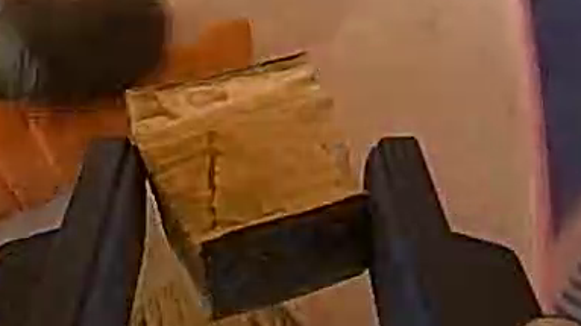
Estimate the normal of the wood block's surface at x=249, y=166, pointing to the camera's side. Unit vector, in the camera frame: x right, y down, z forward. [-0.04, -0.53, -0.85]
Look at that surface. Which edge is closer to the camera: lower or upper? Lower
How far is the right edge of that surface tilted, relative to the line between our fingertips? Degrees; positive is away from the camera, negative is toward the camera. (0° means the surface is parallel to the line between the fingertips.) -4
